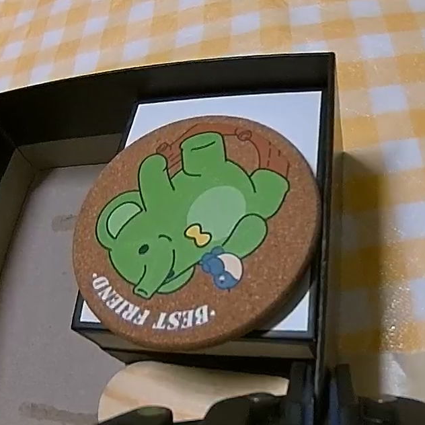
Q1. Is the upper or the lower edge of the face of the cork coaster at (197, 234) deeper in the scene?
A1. upper

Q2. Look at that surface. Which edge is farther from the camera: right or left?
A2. left

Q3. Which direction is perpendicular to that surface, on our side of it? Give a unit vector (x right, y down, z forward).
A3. [-0.30, -0.48, -0.82]

